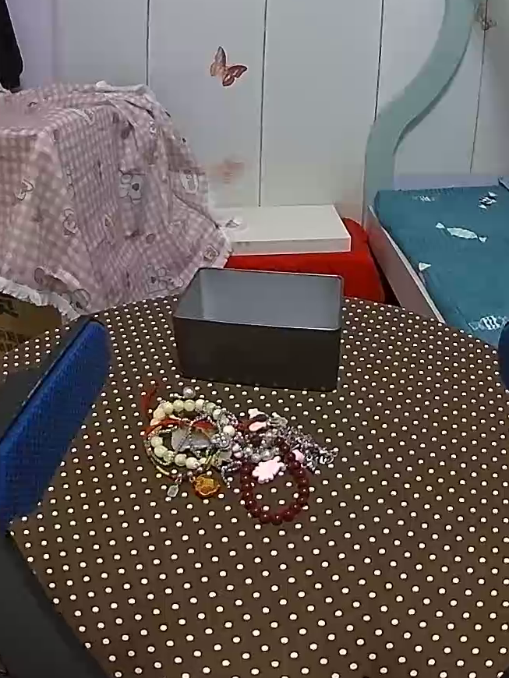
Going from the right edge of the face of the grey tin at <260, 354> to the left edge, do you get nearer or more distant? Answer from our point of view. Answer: more distant
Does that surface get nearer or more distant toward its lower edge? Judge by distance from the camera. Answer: more distant
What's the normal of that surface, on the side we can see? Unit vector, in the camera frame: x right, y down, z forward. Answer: (-0.17, 0.58, -0.80)
